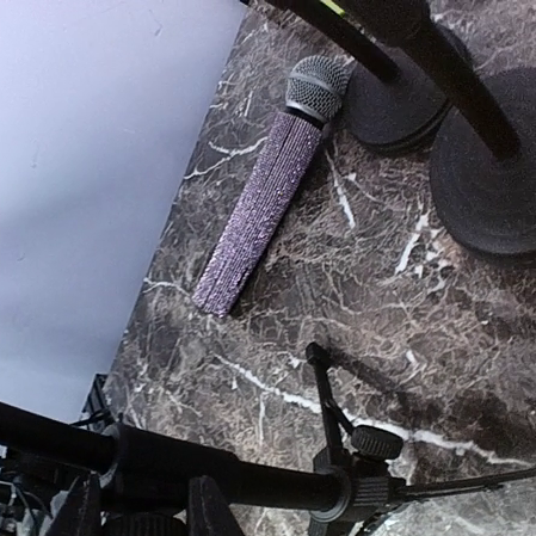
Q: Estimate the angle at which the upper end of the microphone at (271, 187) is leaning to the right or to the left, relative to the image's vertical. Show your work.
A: Ends: upper (330, 59); lower (207, 312)
Result: 26° right.
